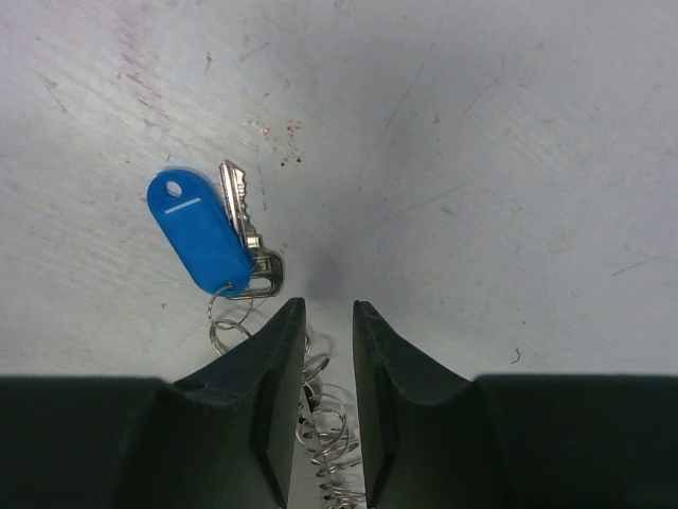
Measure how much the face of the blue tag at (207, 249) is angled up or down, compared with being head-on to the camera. down by 29 degrees
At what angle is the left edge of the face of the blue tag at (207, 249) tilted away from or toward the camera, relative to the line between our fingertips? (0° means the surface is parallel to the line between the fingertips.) toward by 1 degree
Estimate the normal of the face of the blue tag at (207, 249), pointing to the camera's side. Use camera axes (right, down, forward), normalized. (0.03, 0.48, -0.88)
